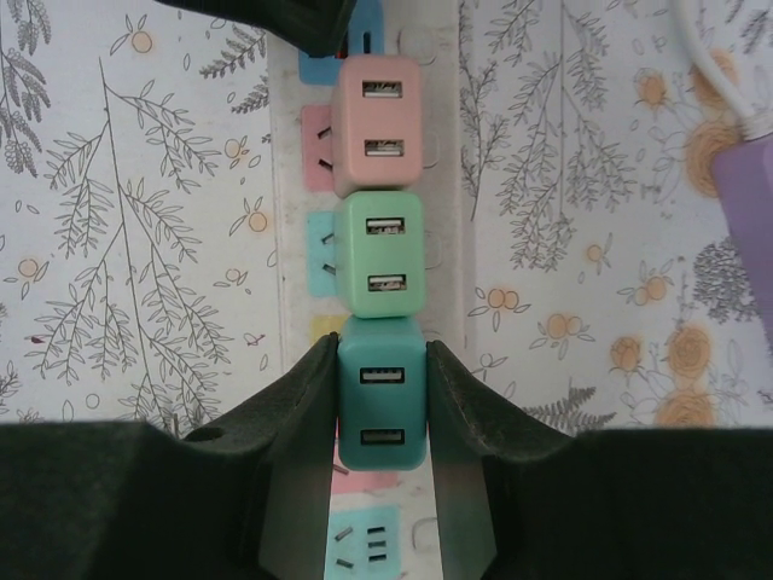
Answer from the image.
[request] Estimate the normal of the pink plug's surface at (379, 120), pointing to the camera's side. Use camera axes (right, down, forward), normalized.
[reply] x=0.18, y=0.10, z=-0.98
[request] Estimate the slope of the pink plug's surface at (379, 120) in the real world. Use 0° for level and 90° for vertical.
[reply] 1°
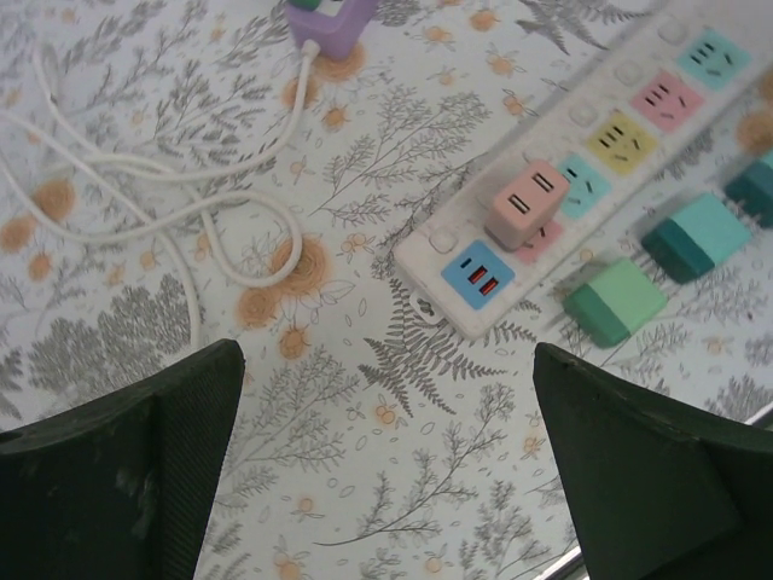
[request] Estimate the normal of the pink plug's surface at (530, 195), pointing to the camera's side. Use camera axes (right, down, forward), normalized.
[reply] x=-0.13, y=-0.21, z=-0.97
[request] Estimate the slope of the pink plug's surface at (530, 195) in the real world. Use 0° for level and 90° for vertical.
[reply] 1°
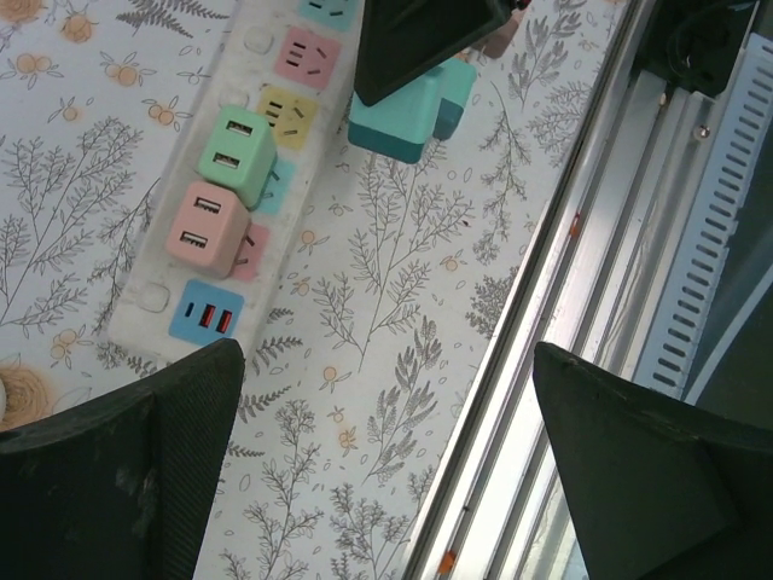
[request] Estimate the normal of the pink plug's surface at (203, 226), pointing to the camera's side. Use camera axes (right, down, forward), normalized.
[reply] x=0.12, y=-0.11, z=-0.99
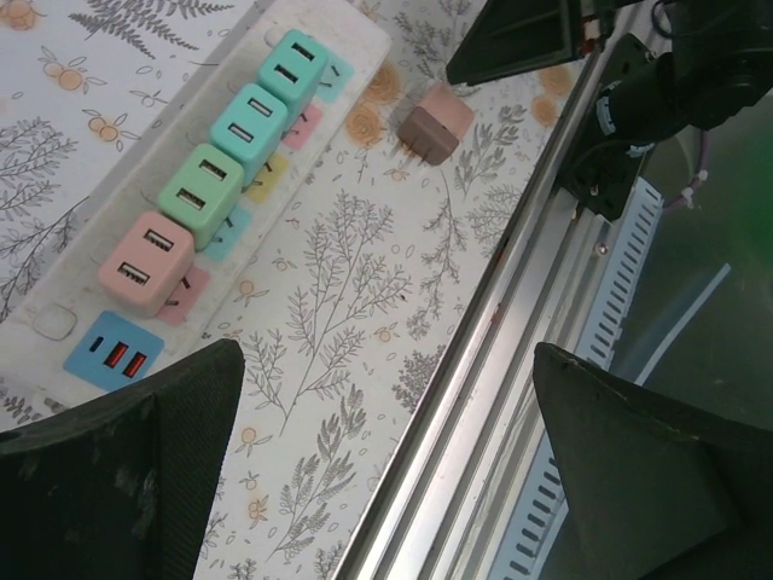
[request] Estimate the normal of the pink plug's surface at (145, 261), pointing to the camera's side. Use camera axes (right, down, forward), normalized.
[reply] x=0.37, y=-0.18, z=-0.91
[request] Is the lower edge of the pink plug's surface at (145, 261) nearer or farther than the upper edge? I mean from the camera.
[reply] nearer
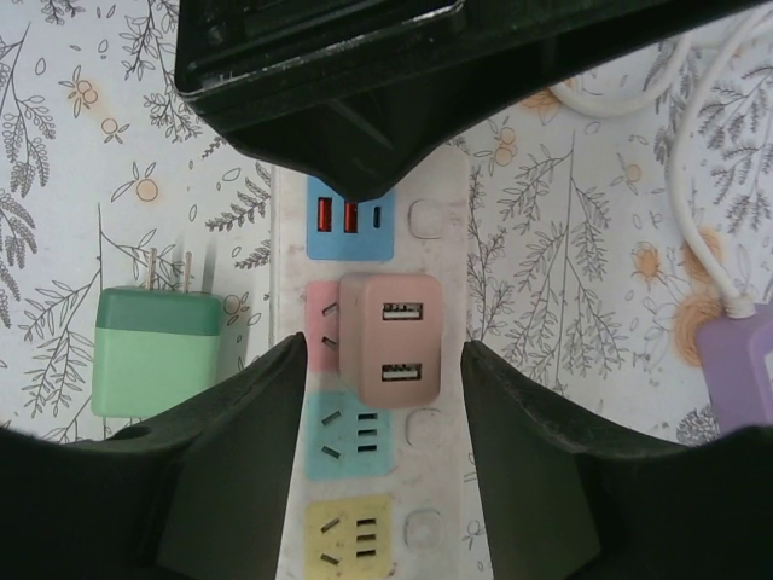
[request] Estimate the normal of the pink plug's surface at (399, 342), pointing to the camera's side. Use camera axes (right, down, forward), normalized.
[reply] x=0.26, y=0.02, z=-0.96
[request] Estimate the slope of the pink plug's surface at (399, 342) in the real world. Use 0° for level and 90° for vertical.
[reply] 0°
